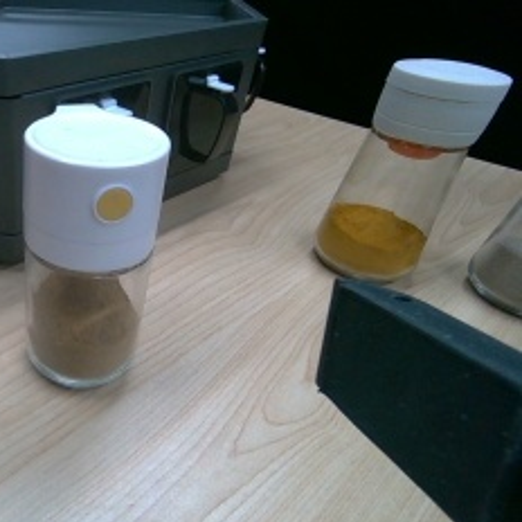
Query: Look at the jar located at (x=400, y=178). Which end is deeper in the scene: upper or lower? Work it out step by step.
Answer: Ends: upper (x=460, y=62); lower (x=350, y=277)
Axis, lower to upper (right, down, forward): [0.28, -0.83, -0.48]
Result: The lower end
